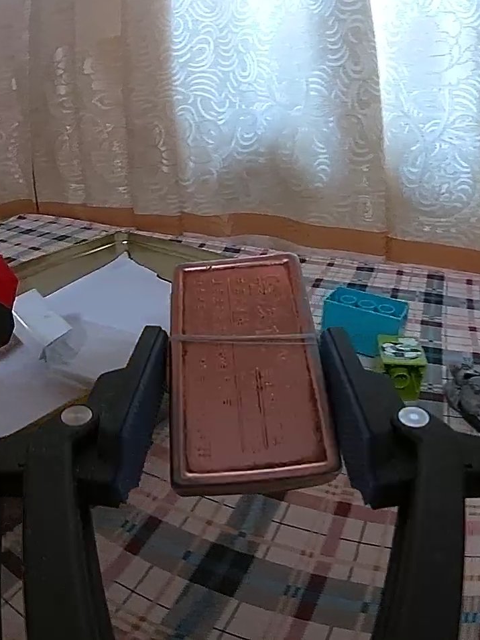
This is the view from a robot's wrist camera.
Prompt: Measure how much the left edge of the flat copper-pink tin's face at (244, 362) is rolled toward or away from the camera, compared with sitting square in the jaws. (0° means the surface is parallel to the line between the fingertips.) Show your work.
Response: Normal (right, down, forward): x=-0.04, y=-0.51, z=-0.86
Line between the fingertips: x=1.00, y=0.00, z=0.00
Result: 3 degrees away

